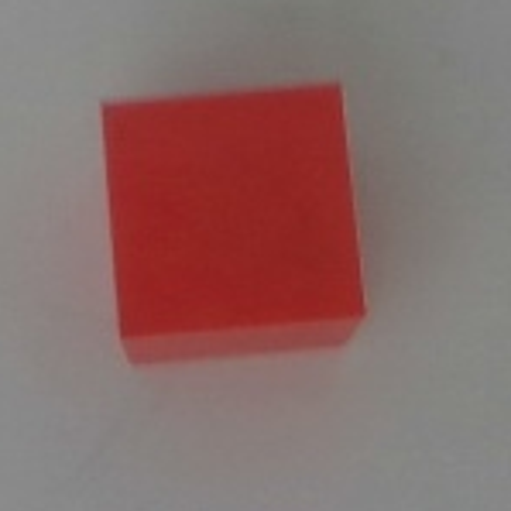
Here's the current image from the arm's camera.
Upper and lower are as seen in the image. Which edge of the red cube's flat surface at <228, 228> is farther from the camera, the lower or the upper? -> the upper edge
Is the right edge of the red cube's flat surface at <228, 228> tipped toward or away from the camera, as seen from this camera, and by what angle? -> away from the camera by 1 degree
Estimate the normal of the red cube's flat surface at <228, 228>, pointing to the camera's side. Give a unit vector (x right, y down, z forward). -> [0.04, -0.21, -0.98]
